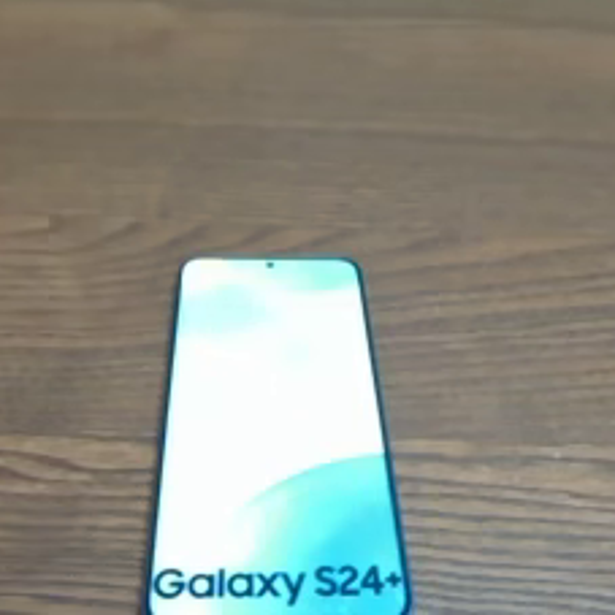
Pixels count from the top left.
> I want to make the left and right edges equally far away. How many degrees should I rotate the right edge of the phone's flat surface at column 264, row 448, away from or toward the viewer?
Turn it toward the viewer by 1°
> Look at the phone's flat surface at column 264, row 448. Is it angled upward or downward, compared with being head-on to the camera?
Up
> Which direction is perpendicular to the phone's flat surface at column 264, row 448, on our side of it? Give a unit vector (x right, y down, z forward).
[0.04, -0.73, -0.68]
